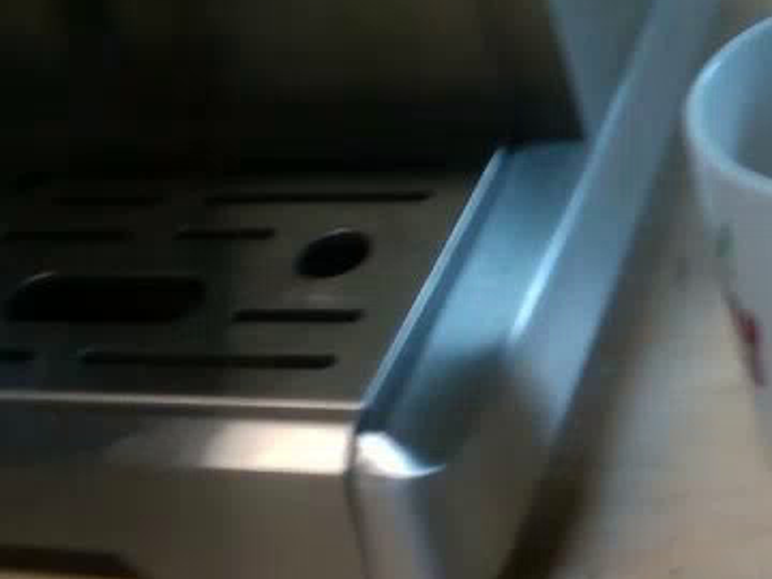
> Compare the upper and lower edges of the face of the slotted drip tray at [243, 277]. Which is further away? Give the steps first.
Normal (right, down, forward): (-0.31, -0.78, -0.55)
Result: upper
